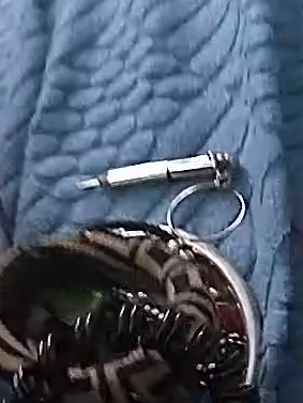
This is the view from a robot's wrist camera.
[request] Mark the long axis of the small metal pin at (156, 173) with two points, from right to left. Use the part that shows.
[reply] (238, 164) and (76, 182)
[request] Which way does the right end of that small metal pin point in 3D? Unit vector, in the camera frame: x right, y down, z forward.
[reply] (0.85, -0.08, -0.52)
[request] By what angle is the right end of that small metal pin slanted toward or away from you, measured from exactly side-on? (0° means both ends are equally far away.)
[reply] Toward me by 31°.
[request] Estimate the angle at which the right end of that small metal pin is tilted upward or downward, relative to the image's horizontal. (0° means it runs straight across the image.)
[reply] Upward by 6°.
